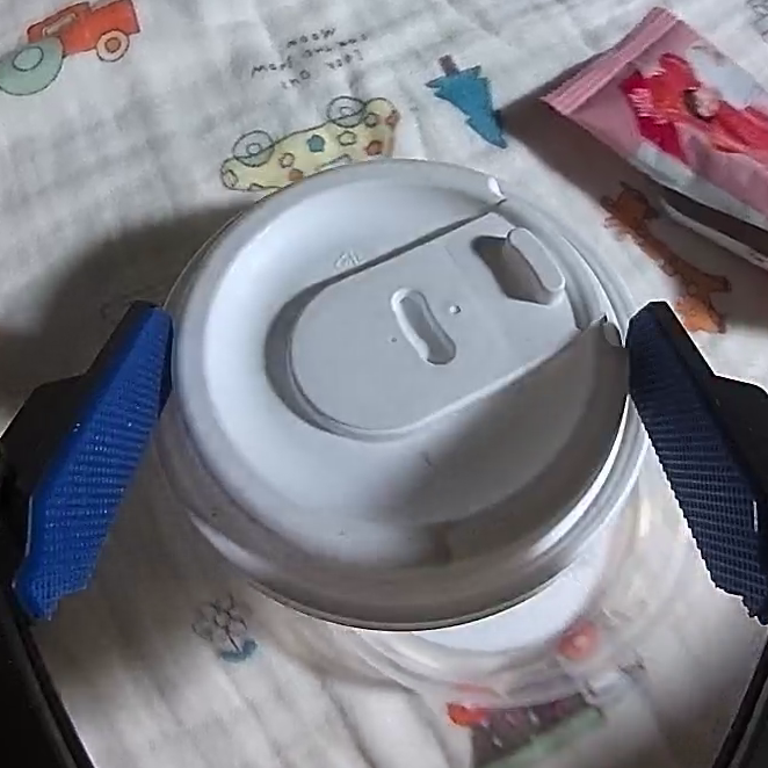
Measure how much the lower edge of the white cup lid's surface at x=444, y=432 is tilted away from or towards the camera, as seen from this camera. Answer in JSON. {"direction": "towards", "degrees": 11}
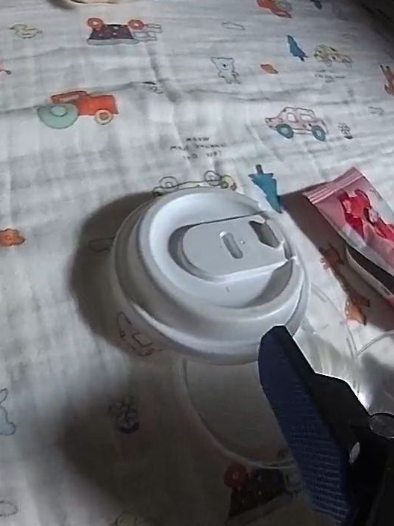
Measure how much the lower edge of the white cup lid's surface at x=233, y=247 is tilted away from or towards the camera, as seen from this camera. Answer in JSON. {"direction": "towards", "degrees": 39}
